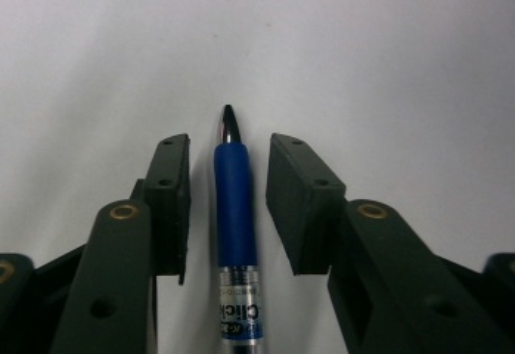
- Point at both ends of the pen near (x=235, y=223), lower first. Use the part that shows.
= (x=243, y=353) and (x=228, y=105)
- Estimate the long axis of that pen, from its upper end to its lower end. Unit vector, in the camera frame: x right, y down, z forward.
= x=0.08, y=0.94, z=-0.34
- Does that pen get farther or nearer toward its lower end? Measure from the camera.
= nearer
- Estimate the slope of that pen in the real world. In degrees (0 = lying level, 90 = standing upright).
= 3°
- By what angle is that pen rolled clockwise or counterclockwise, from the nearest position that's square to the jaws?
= counterclockwise by 2°
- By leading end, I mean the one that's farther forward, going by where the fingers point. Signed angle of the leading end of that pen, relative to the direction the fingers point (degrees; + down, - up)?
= -52
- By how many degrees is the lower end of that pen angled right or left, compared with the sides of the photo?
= right by 3°
